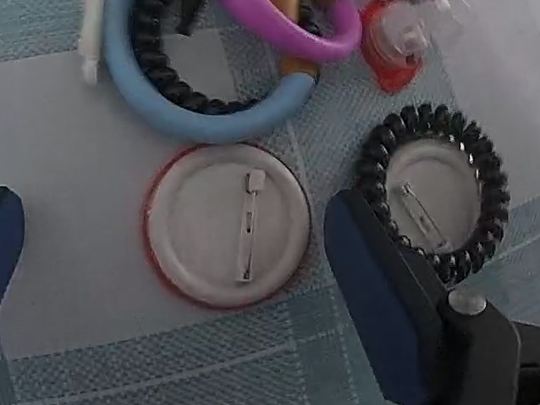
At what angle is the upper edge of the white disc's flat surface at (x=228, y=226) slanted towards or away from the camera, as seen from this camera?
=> 2 degrees away
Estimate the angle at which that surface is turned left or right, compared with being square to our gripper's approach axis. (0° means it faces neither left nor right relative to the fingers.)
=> 3 degrees right
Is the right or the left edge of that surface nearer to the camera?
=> Left
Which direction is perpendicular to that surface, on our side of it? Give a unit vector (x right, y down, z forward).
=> x=0.24, y=-0.07, z=-0.97
